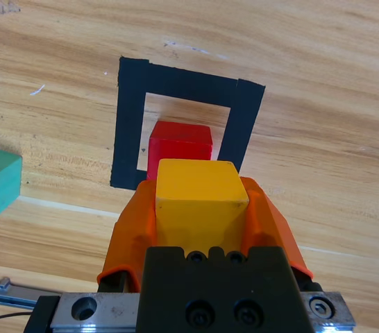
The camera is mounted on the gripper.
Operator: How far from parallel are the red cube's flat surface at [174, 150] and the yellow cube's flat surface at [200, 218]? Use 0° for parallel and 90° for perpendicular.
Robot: 3 degrees
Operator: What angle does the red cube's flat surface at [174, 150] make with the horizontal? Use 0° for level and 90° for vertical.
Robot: 2 degrees
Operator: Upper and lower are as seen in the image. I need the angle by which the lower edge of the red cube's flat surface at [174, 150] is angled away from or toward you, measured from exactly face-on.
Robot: away from me by 21 degrees
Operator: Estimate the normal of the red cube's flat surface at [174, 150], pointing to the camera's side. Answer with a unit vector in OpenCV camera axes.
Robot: [0.01, 0.41, -0.91]
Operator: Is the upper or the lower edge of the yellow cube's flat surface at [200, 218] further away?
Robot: the lower edge
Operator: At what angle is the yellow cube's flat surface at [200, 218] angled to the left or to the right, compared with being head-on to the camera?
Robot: to the right by 5 degrees
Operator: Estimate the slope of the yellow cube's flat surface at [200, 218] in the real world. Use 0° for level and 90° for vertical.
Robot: 4 degrees
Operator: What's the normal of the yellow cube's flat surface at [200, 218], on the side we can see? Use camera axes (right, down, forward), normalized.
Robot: [0.04, 0.44, -0.90]
